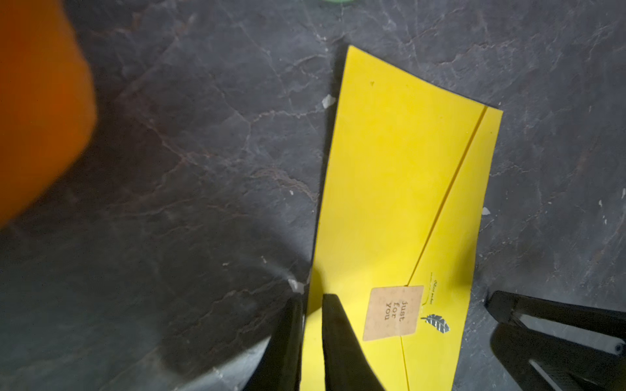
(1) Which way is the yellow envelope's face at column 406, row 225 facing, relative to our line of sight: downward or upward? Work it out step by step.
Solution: Normal (right, down, forward): x=0.36, y=0.14, z=-0.92
Result: downward
